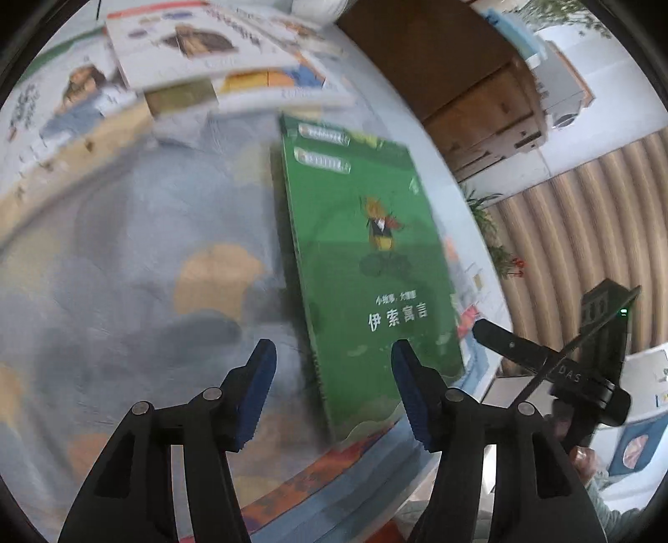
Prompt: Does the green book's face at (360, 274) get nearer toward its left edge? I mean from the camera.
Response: yes

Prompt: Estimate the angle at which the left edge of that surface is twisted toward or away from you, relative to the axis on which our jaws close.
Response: 31° toward

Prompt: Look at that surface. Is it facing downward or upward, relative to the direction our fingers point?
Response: up

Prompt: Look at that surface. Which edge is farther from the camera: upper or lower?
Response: upper

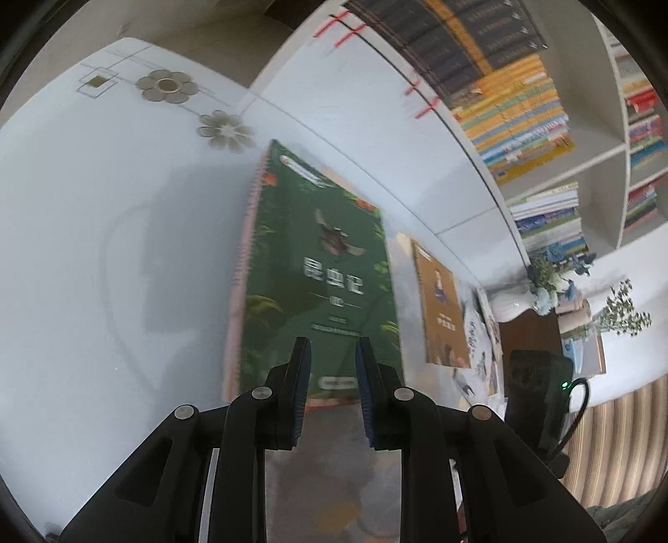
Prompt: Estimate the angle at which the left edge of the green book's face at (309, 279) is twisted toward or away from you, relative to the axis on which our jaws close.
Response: 42° toward

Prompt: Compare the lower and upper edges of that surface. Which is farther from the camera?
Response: upper

